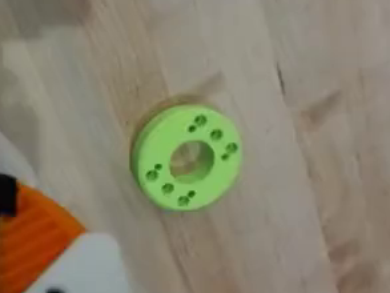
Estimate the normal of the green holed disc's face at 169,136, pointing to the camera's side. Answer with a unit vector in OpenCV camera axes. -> (0.46, 0.28, -0.84)
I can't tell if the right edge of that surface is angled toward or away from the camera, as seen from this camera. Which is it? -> Away.
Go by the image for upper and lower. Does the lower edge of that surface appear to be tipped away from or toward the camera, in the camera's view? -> Away.
